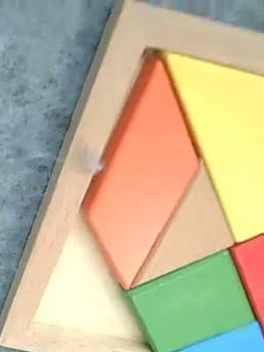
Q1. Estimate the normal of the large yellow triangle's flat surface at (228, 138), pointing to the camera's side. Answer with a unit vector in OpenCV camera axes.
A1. (0.30, 0.35, -0.89)

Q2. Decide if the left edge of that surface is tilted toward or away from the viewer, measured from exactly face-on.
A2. Toward the viewer

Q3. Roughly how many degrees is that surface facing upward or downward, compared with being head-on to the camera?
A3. Downward by 19°

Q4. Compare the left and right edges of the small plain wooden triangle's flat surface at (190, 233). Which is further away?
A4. The right edge

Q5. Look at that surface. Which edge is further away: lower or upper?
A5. The lower edge

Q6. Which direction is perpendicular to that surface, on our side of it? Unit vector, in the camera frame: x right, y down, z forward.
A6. (0.30, 0.36, -0.88)

